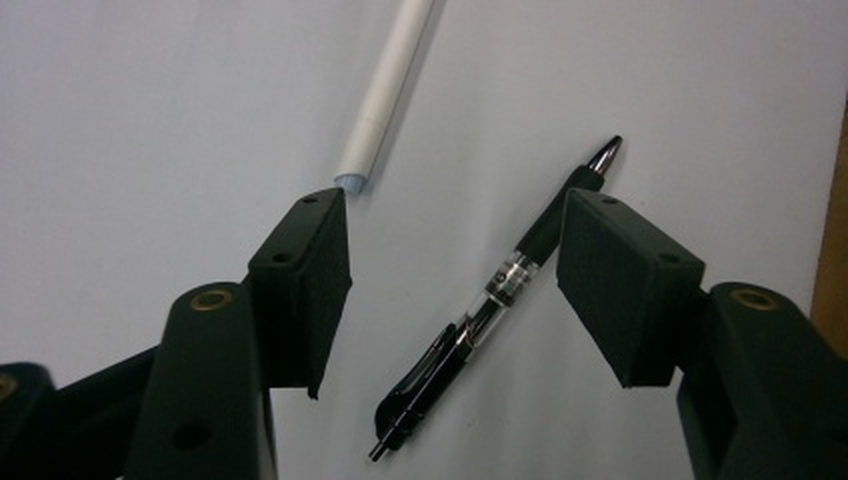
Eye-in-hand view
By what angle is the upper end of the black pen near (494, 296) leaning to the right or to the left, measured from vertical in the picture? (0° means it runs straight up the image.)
38 deg to the right.
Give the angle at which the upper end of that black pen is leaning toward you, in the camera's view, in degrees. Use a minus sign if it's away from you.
7
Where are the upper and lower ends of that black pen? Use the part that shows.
(619, 137) and (368, 456)
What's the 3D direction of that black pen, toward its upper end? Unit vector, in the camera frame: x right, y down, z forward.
(0.60, -0.79, -0.10)
